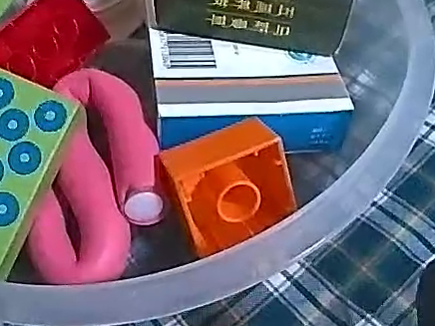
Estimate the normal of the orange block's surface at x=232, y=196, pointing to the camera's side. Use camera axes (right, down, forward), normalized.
x=0.25, y=0.33, z=-0.91
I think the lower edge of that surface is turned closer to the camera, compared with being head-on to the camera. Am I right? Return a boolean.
false
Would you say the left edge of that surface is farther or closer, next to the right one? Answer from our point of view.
closer
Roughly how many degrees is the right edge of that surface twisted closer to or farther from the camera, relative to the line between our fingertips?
farther from the camera by 10°
